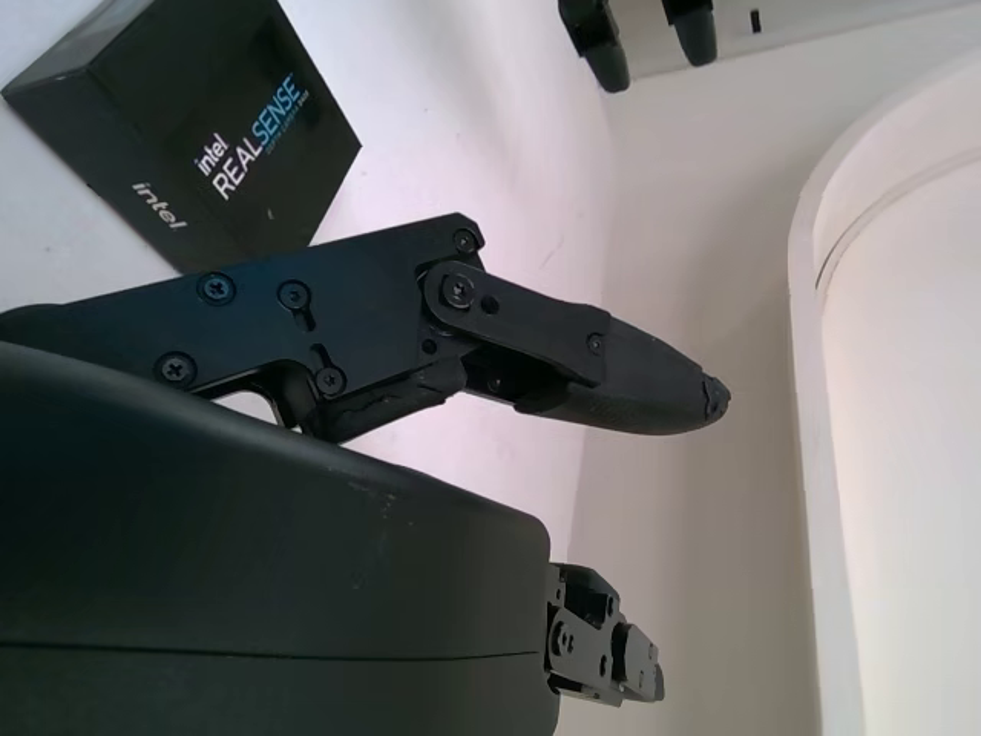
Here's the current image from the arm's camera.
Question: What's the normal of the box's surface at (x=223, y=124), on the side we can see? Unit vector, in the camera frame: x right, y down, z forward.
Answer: x=0.90, y=0.02, z=-0.44

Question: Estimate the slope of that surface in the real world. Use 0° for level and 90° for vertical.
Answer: 3°

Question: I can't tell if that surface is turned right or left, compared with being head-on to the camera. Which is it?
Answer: right

